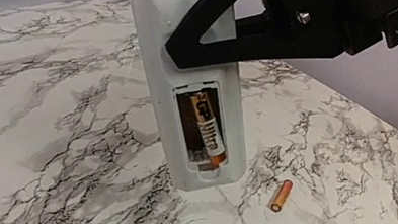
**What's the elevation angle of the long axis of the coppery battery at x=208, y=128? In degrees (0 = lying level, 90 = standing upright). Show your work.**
Ends: upper x=197, y=92; lower x=220, y=165
Axis, lower to upper (right, down, forward): [-0.27, -0.84, -0.48]
Up: [0.28, -0.82, -0.50]
Result: 58 deg

